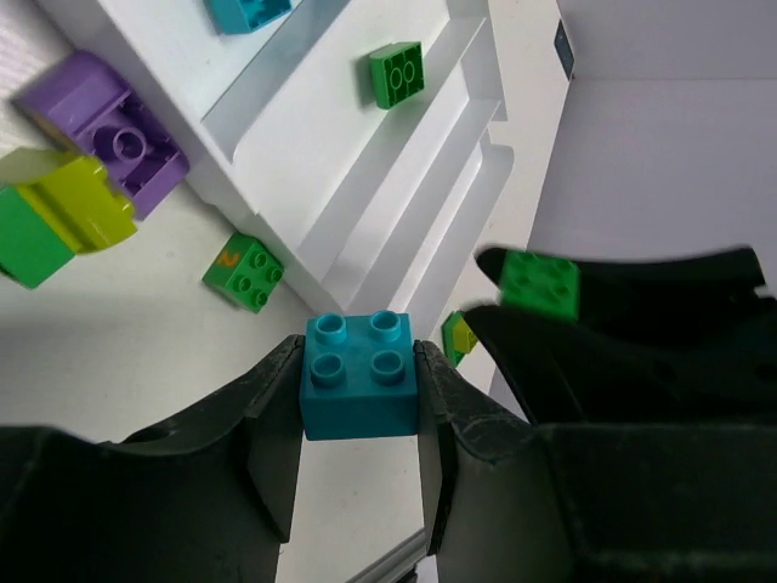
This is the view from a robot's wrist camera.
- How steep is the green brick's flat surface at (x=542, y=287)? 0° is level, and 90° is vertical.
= 74 deg
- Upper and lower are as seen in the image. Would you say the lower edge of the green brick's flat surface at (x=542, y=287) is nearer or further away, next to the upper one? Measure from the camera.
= nearer
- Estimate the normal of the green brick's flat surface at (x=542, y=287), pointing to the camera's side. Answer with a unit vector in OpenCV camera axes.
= x=-0.04, y=-0.51, z=-0.86
